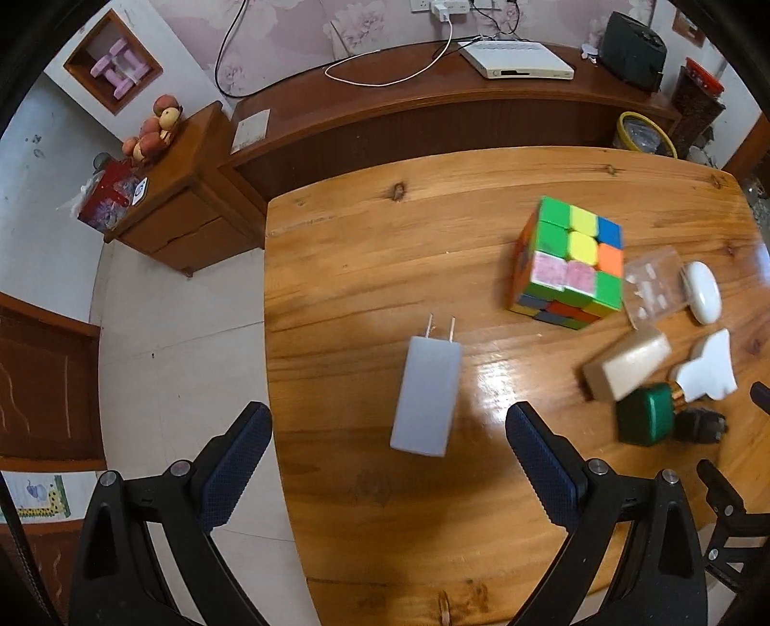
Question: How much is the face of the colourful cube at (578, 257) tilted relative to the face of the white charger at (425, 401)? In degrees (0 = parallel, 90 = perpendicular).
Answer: 1 degree

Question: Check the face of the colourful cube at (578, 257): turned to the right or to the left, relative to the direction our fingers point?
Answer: Left

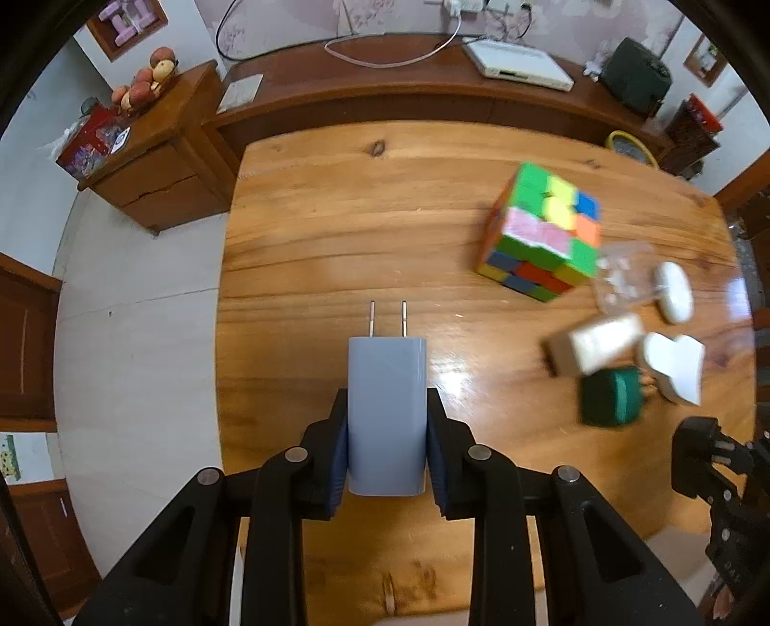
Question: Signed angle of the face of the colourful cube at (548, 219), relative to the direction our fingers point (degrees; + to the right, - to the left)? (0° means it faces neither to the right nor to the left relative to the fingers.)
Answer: -2

